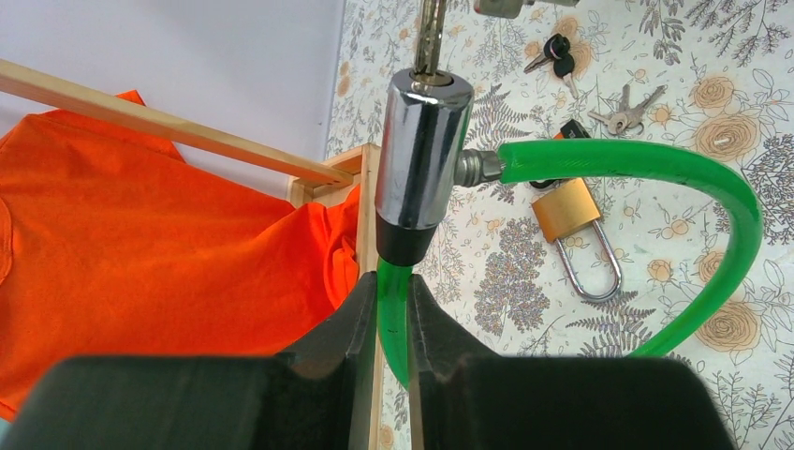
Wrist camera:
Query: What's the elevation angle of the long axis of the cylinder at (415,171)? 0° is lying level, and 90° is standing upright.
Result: 29 deg
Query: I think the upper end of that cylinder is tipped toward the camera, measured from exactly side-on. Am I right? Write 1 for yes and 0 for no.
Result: 1
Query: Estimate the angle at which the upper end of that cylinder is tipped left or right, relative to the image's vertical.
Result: right by 10 deg
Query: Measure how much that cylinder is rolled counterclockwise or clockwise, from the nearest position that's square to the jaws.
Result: clockwise by 7 deg
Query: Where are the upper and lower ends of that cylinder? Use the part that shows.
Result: (433,70) and (399,265)
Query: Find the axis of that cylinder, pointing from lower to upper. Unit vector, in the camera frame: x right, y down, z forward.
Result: [0.12, -0.75, -0.65]
